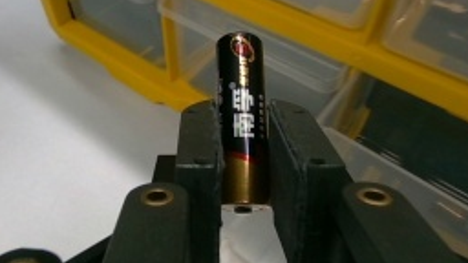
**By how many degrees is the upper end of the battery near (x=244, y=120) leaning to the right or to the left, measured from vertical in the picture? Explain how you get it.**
Ends: upper (x=239, y=31); lower (x=249, y=210)
Result: Left by 3°

